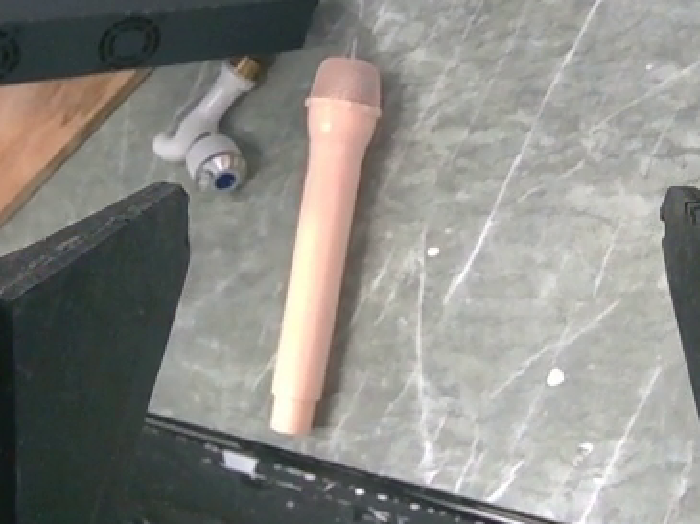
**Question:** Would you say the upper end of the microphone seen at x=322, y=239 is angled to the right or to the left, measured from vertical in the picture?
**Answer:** to the right

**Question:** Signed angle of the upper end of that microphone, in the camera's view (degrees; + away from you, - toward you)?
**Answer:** -5

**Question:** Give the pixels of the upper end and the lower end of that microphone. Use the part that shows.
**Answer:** x=354, y=59 and x=289, y=434

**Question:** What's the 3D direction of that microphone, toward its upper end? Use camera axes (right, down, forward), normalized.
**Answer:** x=0.16, y=-0.98, z=-0.10

